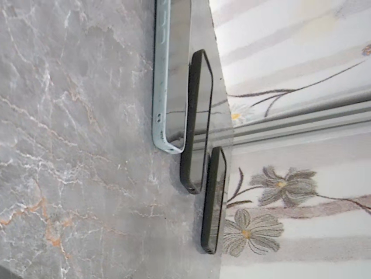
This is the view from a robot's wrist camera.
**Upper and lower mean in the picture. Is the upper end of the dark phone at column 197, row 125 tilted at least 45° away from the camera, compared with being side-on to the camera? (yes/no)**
no

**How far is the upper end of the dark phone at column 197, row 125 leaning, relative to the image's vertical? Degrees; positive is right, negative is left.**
5

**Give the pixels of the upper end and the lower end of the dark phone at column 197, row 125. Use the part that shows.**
column 203, row 48 and column 191, row 193

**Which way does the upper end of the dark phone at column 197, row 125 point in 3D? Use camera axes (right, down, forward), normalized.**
(-0.02, -0.94, 0.33)

